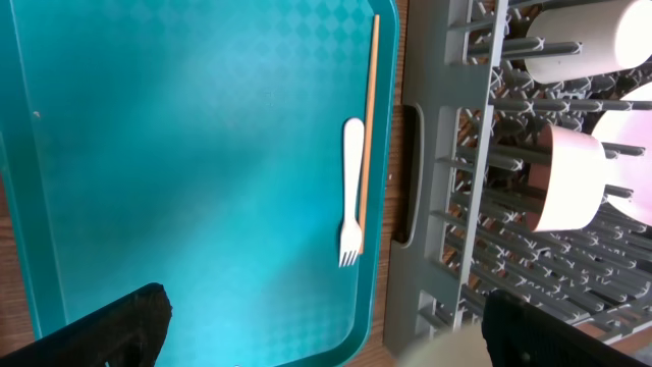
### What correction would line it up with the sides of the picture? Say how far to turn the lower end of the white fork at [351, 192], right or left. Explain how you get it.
Ends: lower [349, 267]; upper [353, 118]
Result: turn it right by 2 degrees

